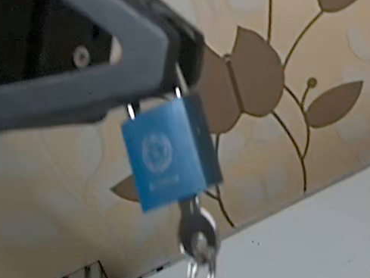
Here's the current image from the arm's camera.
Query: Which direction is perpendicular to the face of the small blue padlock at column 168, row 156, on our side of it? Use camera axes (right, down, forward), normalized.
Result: [-0.59, 0.05, -0.81]
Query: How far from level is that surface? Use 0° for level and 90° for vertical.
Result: 61°
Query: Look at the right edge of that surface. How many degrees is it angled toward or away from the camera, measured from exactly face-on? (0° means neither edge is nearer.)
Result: Toward the camera by 38°
